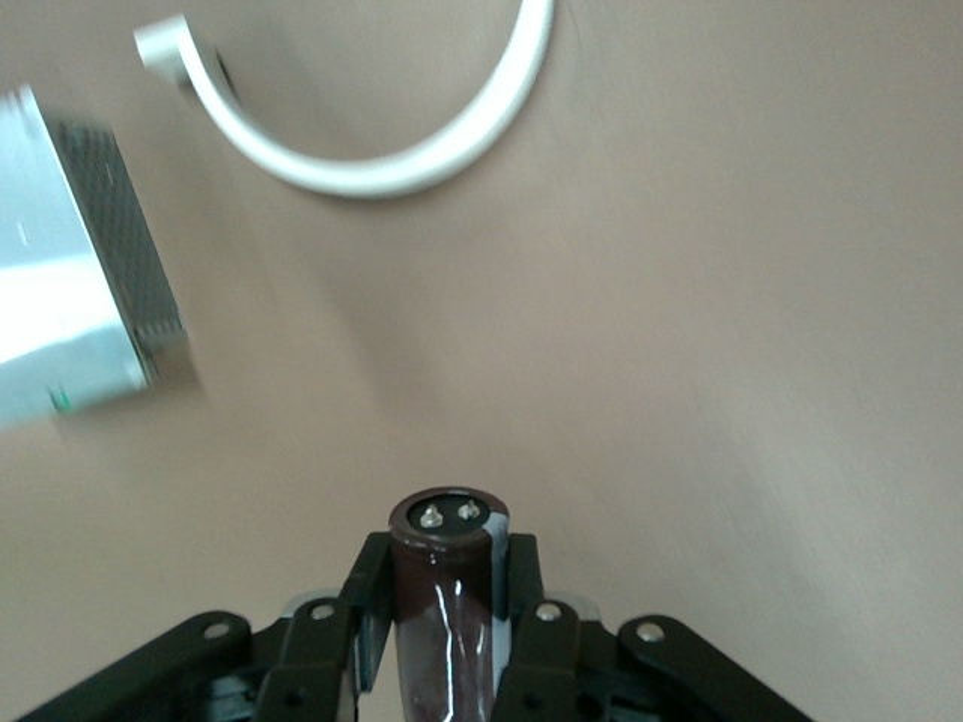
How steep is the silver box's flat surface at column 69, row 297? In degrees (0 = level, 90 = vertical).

1 degree

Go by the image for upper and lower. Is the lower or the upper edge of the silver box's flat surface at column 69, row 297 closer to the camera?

The upper edge

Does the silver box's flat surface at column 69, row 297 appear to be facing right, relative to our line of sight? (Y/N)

N

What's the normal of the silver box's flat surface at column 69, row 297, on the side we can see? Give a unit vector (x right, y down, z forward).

[-0.16, 0.19, -0.97]

